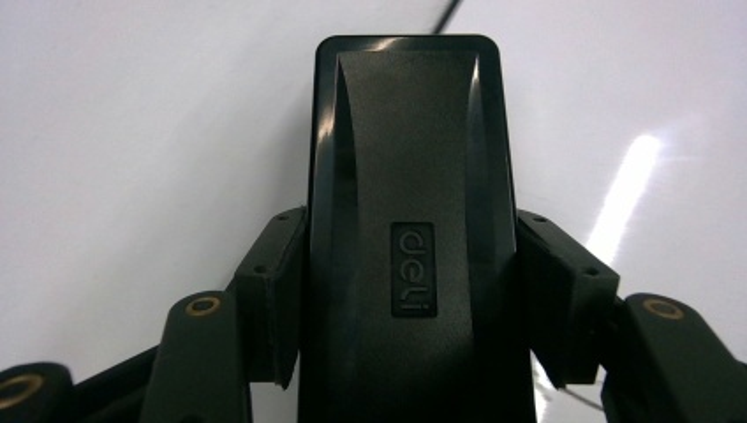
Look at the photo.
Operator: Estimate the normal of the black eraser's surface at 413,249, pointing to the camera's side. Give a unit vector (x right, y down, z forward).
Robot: x=0.00, y=-0.27, z=-0.96
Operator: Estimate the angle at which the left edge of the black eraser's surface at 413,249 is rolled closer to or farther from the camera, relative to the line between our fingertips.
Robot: 0°
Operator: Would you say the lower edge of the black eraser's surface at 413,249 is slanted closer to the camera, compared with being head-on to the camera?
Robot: Yes
